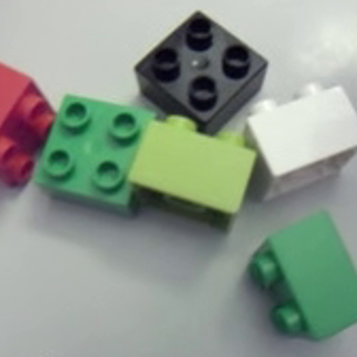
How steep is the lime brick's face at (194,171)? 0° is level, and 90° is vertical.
1 degree
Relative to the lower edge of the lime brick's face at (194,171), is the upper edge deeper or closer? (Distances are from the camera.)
deeper
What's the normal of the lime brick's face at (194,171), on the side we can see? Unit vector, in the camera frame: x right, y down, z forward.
(-0.03, -0.26, -0.97)
